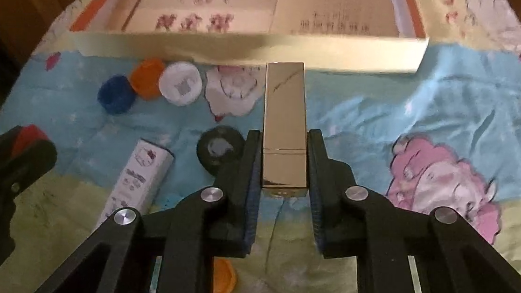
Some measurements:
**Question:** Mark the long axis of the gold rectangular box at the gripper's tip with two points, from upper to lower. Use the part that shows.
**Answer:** (284, 62) and (284, 195)

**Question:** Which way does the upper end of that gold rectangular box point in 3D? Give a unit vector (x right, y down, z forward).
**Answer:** (0.04, -0.93, 0.37)

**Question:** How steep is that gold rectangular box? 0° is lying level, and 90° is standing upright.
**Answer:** 3 degrees.

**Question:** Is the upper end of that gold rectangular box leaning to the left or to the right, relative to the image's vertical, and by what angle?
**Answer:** 0 degrees.

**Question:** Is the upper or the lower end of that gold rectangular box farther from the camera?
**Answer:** Upper.

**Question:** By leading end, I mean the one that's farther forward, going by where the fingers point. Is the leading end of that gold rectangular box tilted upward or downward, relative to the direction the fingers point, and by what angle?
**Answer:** 37 degrees up.

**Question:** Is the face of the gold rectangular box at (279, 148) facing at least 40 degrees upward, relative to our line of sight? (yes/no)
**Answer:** No.

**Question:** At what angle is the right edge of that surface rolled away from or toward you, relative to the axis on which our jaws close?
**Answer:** 2 degrees toward.

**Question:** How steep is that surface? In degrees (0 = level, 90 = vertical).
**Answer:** 3 degrees.

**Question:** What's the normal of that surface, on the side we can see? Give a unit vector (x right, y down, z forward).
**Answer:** (-0.11, -0.38, -0.92)

